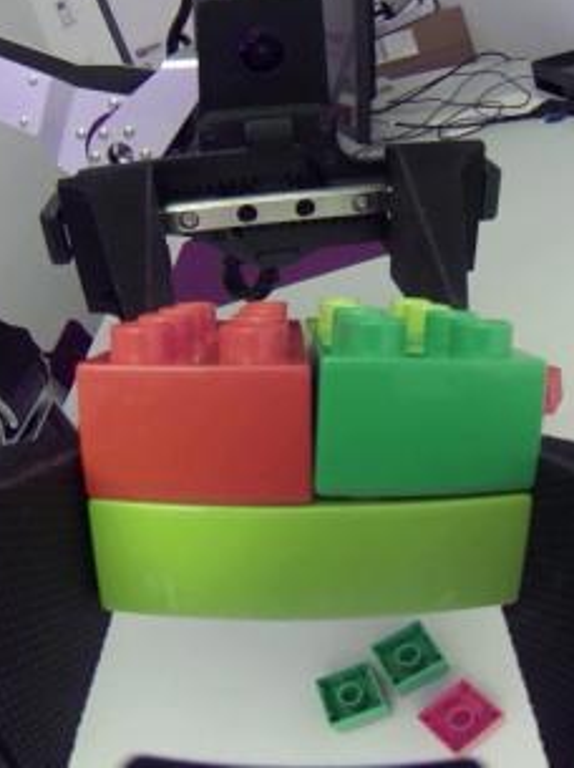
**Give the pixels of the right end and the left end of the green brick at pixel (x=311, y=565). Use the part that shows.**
(x=534, y=545) and (x=87, y=555)

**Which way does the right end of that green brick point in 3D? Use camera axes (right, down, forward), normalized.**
[1.00, -0.01, -0.02]

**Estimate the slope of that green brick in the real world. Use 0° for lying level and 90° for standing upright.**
19 deg

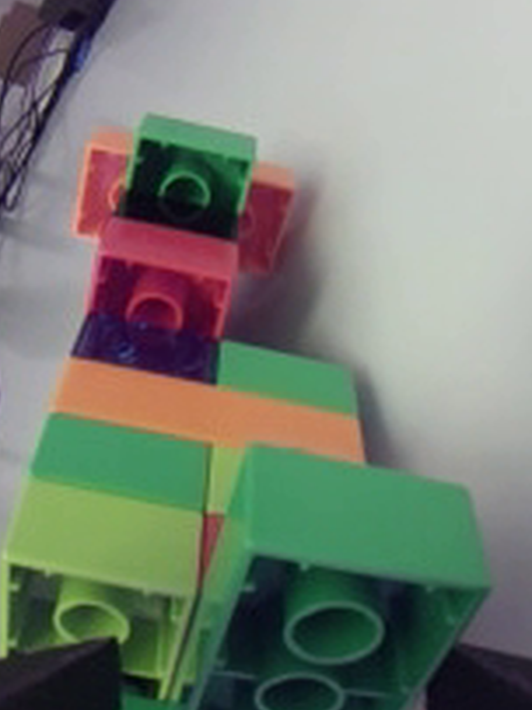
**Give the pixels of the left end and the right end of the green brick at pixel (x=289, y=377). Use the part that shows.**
(x=218, y=360) and (x=360, y=394)

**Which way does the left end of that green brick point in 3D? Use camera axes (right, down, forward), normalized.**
[-0.97, -0.23, -0.08]

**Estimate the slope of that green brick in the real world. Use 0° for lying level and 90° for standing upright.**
66 deg

